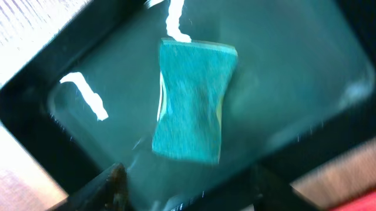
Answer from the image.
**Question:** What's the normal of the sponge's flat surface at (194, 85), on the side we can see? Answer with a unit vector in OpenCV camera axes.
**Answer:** [-0.04, 0.32, -0.95]

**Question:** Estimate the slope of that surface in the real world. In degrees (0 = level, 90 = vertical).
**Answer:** 7°

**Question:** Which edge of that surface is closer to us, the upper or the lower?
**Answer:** upper

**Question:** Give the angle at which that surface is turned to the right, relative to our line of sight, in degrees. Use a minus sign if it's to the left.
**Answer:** -1

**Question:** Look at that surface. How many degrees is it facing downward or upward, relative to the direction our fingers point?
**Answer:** up by 7°

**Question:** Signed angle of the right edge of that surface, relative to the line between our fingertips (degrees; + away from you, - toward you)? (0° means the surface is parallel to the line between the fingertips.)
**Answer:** -2

